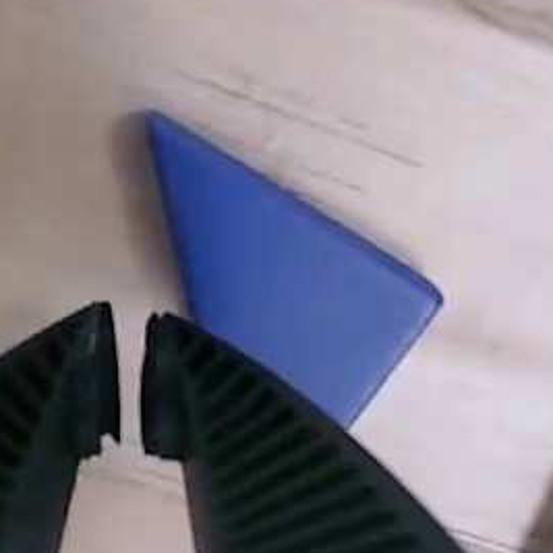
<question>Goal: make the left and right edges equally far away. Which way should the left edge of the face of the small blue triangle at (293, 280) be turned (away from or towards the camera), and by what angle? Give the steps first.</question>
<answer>Normal (right, down, forward): (0.09, 0.31, -0.95)
Result: Turn it away from the camera by 6°.</answer>
